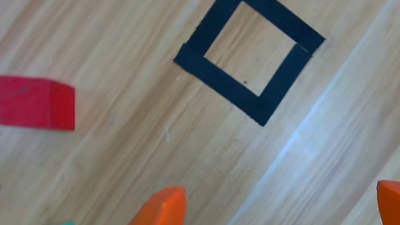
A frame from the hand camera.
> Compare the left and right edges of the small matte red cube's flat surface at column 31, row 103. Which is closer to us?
the right edge
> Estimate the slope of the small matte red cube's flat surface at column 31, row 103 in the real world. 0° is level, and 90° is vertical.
1 degree
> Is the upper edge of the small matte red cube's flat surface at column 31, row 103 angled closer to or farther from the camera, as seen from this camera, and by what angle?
farther from the camera by 7 degrees
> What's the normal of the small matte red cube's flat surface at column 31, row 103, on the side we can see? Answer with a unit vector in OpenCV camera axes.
[-0.11, -0.11, -0.99]
